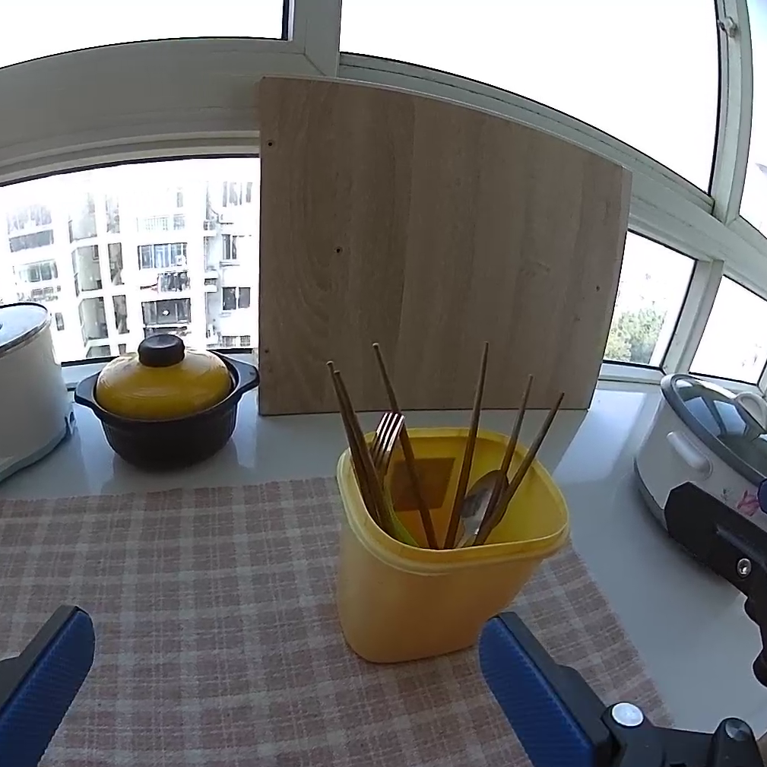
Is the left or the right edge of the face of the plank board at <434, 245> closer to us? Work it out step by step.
Normal (right, down, forward): (0.35, 0.37, -0.86)
Result: Left
